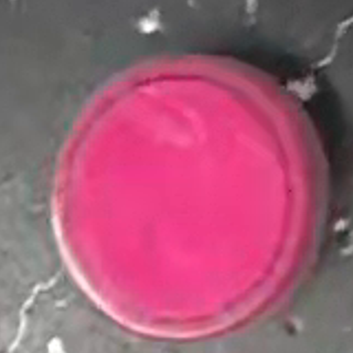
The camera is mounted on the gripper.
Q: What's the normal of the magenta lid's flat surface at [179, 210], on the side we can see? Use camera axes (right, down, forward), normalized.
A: [-0.30, 0.04, -0.95]
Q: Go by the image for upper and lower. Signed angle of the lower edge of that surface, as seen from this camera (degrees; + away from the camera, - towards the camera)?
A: 4
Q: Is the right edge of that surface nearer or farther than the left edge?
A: Nearer.
